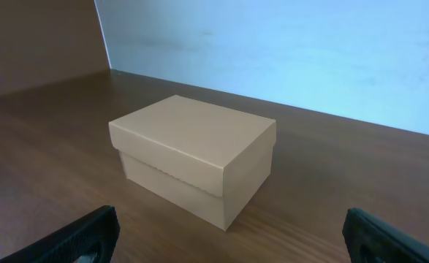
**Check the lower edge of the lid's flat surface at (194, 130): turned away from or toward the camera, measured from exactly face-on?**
Toward.

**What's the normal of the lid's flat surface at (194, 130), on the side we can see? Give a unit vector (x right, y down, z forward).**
(-0.03, -0.88, -0.48)

